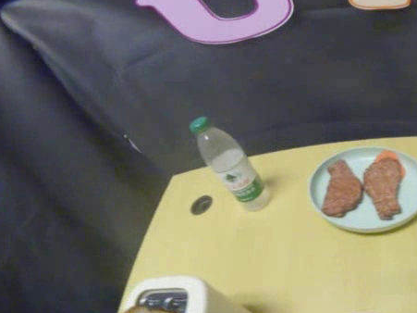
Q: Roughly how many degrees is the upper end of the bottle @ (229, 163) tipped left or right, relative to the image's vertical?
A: 39° left.
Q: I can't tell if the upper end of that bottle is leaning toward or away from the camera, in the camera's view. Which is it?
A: Toward the camera.
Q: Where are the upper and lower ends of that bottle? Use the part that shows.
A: (194, 120) and (264, 206)
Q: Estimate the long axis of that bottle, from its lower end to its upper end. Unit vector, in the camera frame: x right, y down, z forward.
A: x=-0.56, y=-0.77, z=-0.30
